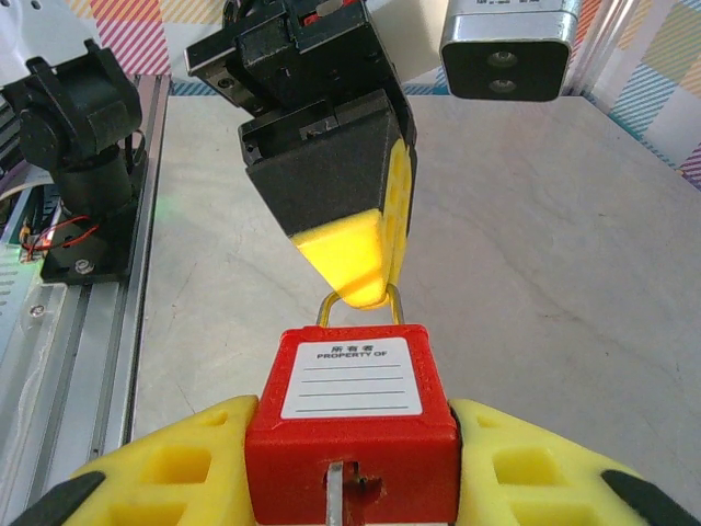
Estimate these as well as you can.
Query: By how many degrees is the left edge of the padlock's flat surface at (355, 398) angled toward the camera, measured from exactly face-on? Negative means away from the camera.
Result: -5
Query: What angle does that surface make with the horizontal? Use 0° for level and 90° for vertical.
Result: 30°
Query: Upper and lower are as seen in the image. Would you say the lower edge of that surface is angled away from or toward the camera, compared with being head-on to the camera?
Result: toward the camera
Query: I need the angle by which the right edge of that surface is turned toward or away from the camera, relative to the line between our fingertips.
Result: toward the camera by 3°
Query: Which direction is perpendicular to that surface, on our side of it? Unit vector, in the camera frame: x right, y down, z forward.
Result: (-0.06, -0.95, -0.31)
